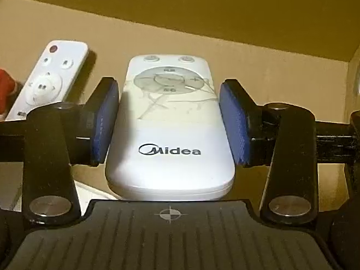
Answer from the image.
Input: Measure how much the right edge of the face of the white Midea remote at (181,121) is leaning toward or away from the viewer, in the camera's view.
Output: 1 degree away
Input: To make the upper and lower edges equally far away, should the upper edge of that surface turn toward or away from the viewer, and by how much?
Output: turn it 53 degrees toward the viewer
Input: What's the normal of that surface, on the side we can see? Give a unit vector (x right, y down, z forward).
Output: (0.01, -0.78, -0.63)
